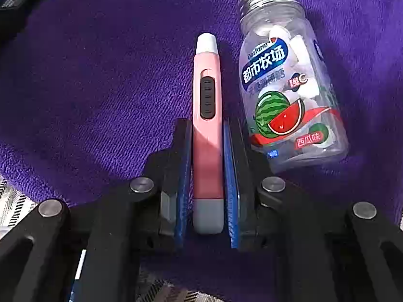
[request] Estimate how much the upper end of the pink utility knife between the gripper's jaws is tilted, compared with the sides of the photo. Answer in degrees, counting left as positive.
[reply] 0
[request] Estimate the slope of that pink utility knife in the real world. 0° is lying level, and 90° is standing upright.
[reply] 3°.
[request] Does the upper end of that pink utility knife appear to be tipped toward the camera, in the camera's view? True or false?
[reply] False.
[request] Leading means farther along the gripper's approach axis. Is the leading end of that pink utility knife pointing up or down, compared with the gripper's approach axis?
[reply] Up.
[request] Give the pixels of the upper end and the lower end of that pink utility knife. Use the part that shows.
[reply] x=207, y=33 and x=207, y=233
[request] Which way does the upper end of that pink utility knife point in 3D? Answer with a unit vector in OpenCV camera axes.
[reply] (0.00, -0.98, 0.22)
